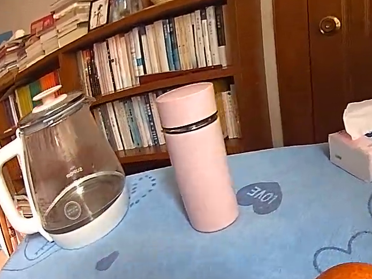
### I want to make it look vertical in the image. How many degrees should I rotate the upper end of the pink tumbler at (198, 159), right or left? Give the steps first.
Ends: upper (186, 85); lower (216, 231)
Result: turn it right by 12°

